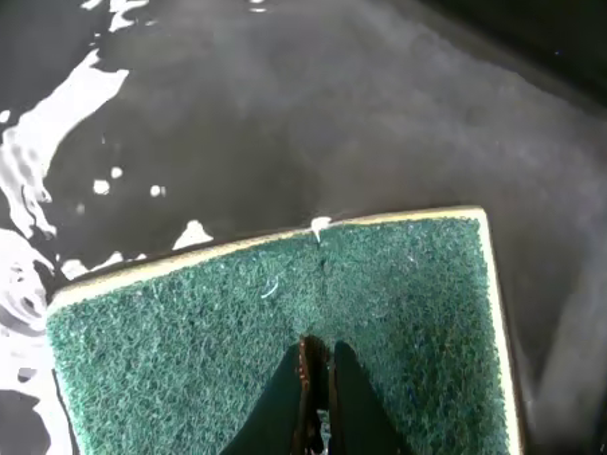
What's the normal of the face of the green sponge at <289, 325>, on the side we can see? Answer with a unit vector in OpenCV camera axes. (-0.03, 0.06, -1.00)
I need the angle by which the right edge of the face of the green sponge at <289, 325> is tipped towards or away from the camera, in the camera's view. Towards the camera by 3°
